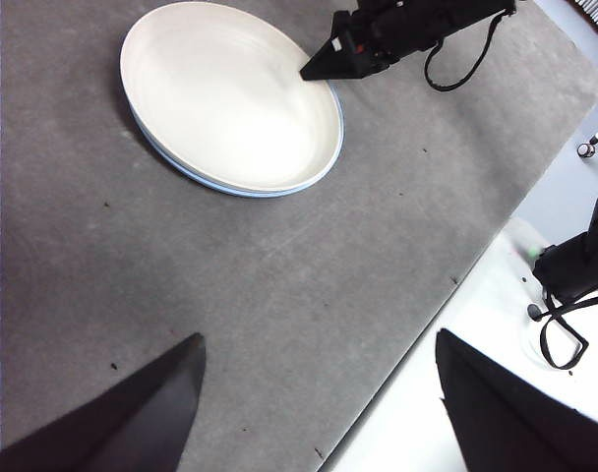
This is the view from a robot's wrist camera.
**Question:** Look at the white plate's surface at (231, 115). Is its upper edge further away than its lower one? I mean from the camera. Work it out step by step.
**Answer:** Normal (right, down, forward): (0.40, -0.41, -0.82)
Result: yes

